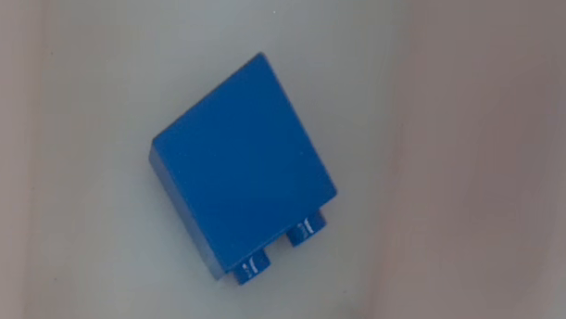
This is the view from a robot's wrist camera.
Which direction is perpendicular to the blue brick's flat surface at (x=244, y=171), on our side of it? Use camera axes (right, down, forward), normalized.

x=0.22, y=-0.28, z=-0.93

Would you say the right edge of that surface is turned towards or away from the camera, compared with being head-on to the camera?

Away from the camera

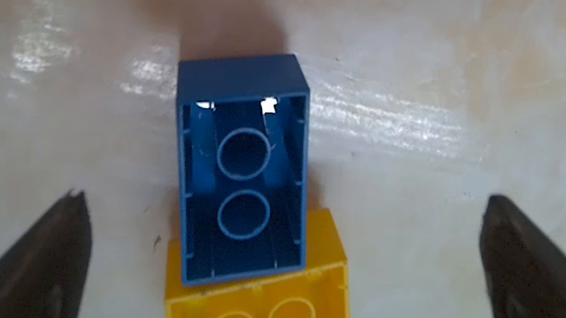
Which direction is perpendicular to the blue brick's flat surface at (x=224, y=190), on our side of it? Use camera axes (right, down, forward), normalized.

x=0.21, y=0.52, z=-0.83

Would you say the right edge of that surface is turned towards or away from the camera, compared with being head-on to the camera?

Away from the camera

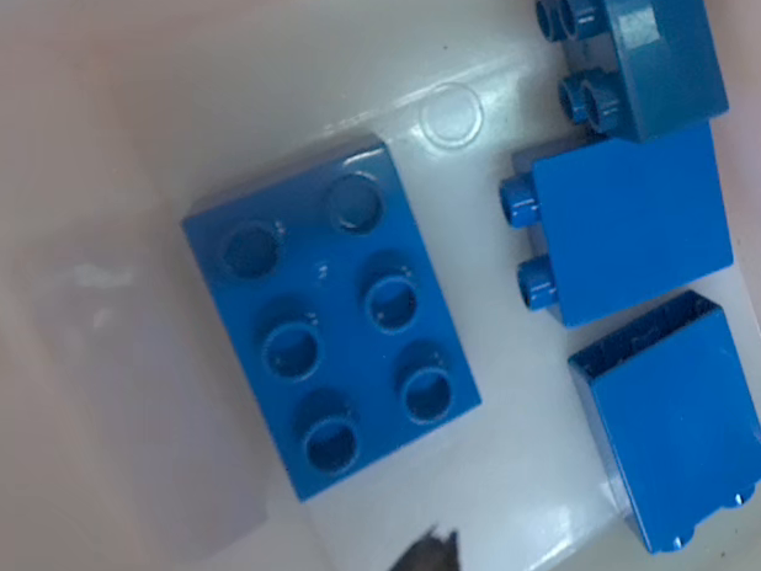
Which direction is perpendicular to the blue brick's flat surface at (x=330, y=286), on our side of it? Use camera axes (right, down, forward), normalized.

x=0.13, y=0.23, z=-0.96

